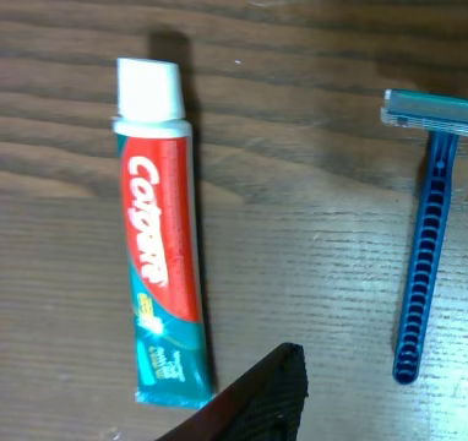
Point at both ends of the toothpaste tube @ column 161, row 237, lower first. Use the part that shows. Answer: column 175, row 414 and column 149, row 60
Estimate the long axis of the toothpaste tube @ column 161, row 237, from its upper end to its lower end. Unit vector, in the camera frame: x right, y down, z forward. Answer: x=0.00, y=0.92, z=0.39
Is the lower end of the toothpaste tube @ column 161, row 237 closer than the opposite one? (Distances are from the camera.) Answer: nope
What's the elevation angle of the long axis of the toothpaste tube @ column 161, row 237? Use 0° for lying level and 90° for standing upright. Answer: 3 degrees
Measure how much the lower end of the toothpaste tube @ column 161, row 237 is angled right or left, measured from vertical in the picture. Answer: right by 4 degrees
